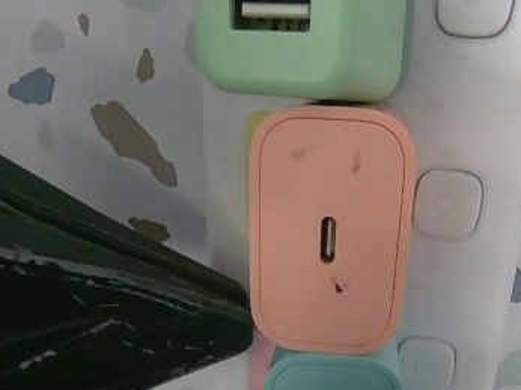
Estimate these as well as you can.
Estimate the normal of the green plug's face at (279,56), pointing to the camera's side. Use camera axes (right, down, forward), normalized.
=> x=-0.36, y=0.17, z=-0.92
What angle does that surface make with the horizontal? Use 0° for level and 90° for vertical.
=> 4°
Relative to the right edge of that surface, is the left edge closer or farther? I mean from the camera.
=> Farther
